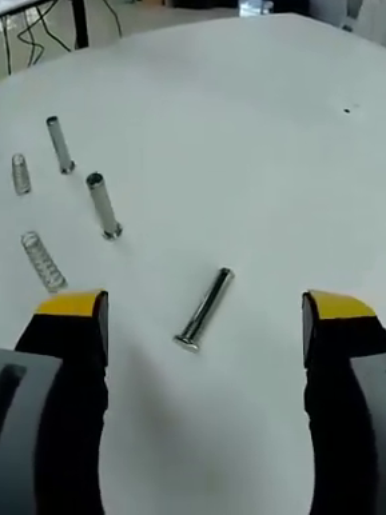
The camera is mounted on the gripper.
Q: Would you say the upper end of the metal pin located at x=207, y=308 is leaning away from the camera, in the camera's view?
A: Yes
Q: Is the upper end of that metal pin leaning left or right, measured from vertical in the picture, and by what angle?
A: 30° right
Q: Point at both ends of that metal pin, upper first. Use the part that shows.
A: x=229, y=268 and x=183, y=347
